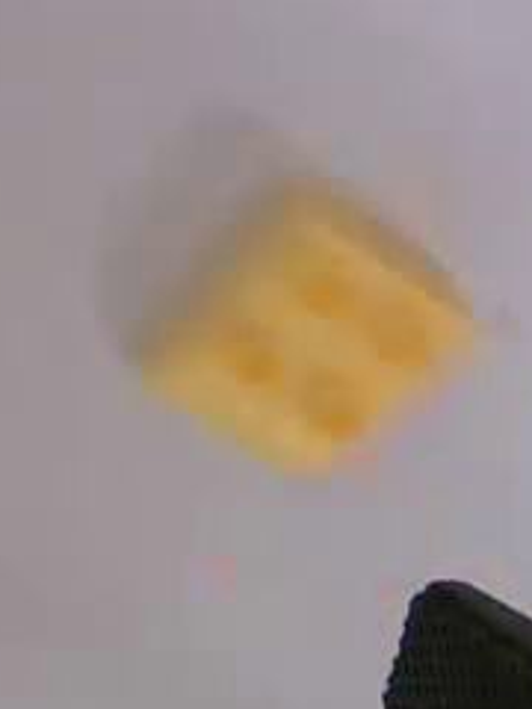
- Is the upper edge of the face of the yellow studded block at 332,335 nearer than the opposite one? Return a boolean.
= True
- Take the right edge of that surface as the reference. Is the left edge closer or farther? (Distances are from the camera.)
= Closer
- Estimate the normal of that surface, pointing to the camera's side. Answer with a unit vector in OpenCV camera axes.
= x=0.08, y=0.53, z=-0.84
